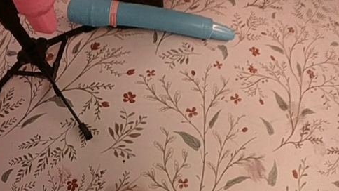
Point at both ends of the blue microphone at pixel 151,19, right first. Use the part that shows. 234,34 and 67,15
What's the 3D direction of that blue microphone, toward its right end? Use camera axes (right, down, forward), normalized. [0.98, 0.12, 0.13]
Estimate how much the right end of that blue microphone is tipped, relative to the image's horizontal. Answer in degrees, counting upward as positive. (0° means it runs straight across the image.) -7
